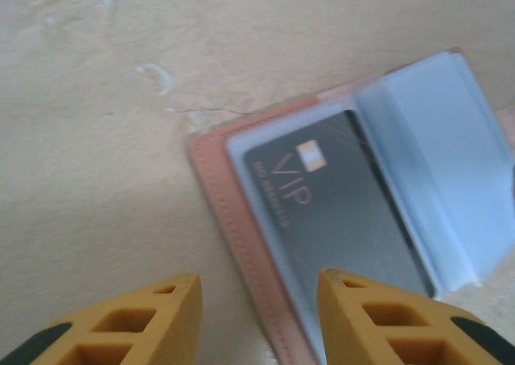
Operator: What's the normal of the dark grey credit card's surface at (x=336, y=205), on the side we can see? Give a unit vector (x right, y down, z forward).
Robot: x=0.31, y=-0.13, z=-0.94
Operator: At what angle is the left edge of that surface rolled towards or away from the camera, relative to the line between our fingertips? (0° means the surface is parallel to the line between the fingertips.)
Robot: 18 degrees towards the camera
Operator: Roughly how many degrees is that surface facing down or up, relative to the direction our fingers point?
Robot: 36 degrees up
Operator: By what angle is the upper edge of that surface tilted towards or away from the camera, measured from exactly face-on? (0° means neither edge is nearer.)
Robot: 5 degrees away from the camera
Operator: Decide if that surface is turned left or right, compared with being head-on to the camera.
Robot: right
